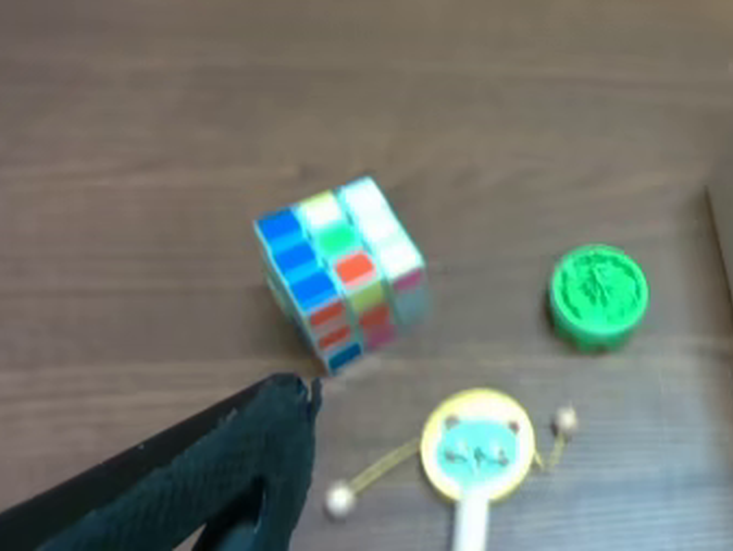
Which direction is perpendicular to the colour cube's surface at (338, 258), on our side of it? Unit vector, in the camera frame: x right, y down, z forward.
(-0.11, -0.54, -0.83)
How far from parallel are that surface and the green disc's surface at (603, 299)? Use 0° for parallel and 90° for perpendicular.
4 degrees
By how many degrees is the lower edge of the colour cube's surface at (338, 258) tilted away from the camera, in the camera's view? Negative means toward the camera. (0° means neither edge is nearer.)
-35
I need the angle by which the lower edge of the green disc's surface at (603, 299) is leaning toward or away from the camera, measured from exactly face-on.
27 degrees toward
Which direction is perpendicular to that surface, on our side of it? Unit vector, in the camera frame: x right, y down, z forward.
(-0.12, -0.49, -0.86)
